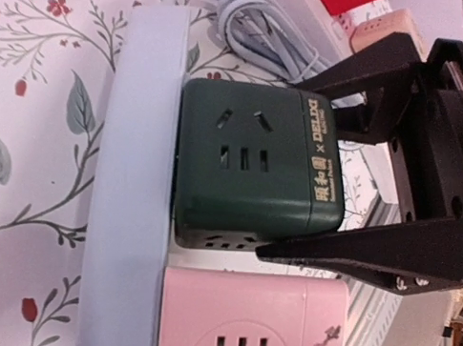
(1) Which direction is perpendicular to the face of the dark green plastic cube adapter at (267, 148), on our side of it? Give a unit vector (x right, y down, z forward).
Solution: (0.15, -0.39, -0.91)
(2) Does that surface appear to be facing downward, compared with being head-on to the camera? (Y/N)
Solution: N
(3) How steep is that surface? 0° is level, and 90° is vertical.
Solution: 35 degrees
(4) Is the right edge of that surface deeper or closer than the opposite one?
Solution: Deeper
